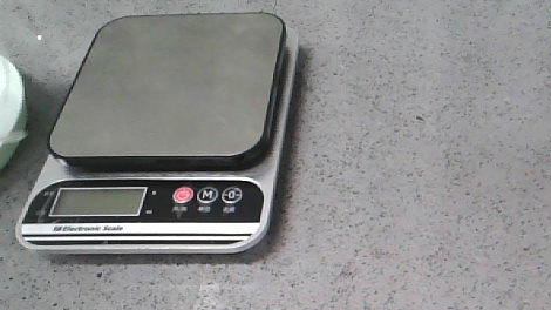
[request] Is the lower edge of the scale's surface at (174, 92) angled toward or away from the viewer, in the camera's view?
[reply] toward the viewer
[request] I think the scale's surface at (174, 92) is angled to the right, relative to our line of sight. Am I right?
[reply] no
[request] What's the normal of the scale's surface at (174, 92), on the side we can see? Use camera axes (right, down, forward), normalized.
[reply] x=-0.18, y=-0.69, z=-0.70
